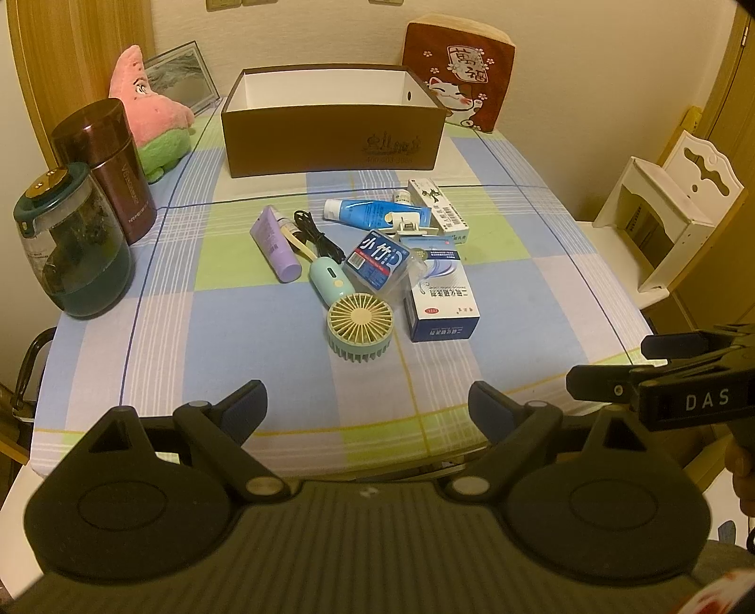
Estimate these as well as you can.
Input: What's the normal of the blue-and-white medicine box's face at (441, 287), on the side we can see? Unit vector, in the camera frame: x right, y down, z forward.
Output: x=0.10, y=-0.60, z=-0.79
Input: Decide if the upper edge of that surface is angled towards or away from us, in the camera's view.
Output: Away
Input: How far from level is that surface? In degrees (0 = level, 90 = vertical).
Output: 1 degree
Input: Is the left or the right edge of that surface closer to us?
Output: Left
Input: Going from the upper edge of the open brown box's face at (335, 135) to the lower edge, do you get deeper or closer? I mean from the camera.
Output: Deeper
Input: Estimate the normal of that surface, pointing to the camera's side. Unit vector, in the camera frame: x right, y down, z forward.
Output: x=0.18, y=0.83, z=-0.54
